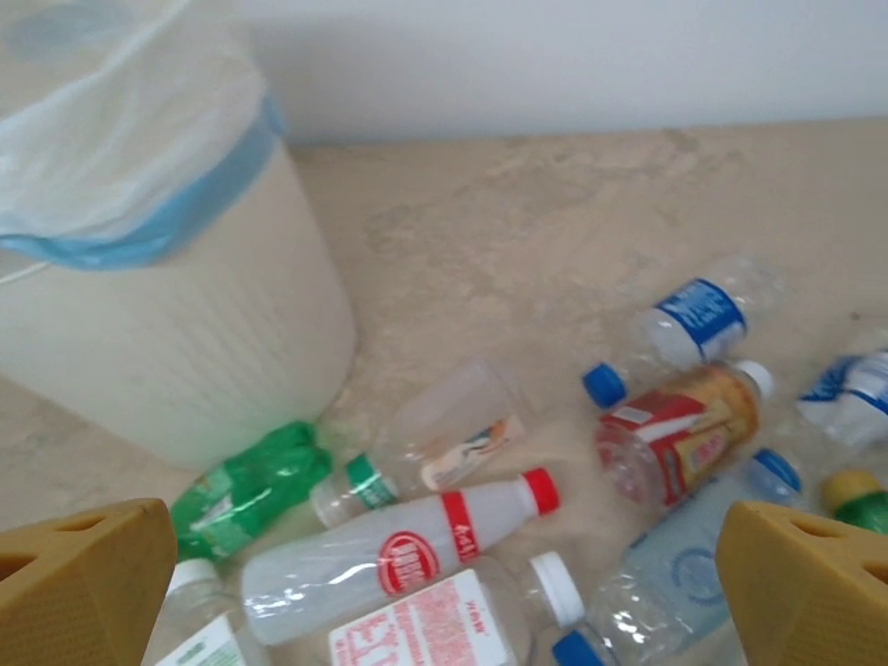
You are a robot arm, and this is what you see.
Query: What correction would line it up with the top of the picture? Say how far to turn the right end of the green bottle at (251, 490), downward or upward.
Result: turn it 37° down
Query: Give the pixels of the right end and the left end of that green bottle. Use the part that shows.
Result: (322, 437) and (172, 550)
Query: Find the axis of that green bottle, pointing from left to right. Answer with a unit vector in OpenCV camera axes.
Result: (0.79, -0.59, 0.18)
